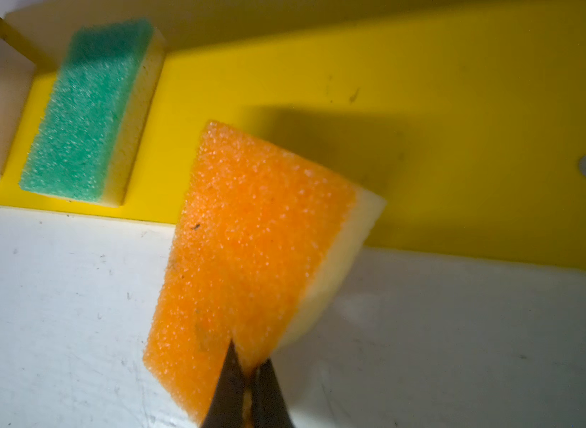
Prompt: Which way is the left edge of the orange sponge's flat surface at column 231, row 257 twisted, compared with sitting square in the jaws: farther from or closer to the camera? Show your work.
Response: Normal (right, down, forward): [-0.35, -0.09, -0.93]
Line between the fingertips: [0.98, 0.00, 0.20]
Result: farther

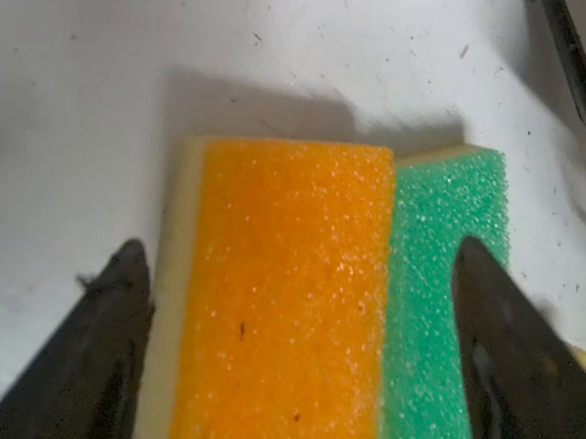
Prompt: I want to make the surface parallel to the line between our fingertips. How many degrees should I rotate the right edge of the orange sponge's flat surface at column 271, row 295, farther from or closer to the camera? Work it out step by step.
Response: Normal (right, down, forward): [0.64, 0.27, -0.72]
Line between the fingertips: [1.00, -0.01, 0.00]
Result: turn it closer to the camera by 39°

